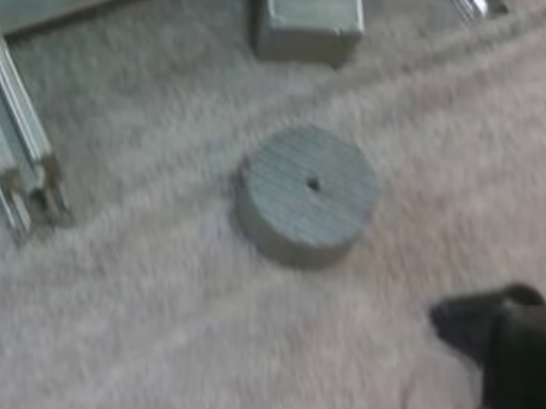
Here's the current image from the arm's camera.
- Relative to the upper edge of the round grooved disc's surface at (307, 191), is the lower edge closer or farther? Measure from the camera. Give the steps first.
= Normal (right, down, forward): x=0.18, y=-0.37, z=-0.91
Result: Closer
